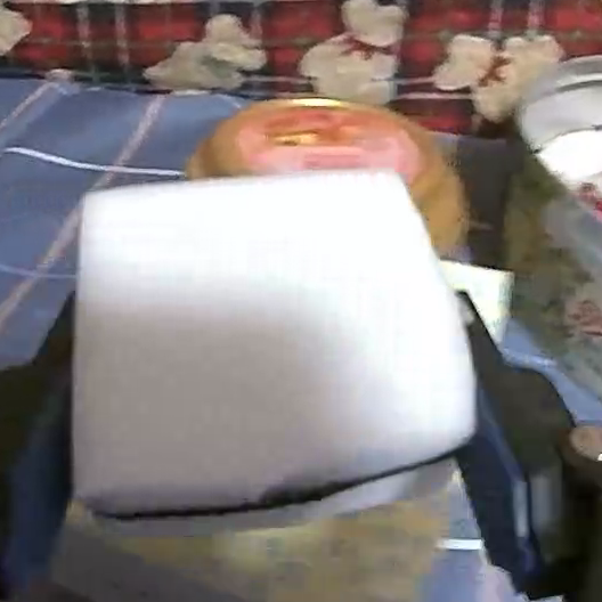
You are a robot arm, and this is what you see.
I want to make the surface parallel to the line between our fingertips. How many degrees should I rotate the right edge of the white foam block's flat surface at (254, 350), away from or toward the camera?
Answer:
0 deg.
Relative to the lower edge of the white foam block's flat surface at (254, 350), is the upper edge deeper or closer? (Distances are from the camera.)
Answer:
Deeper.
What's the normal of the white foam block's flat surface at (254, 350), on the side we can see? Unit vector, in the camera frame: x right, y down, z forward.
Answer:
(0.05, -0.54, -0.84)
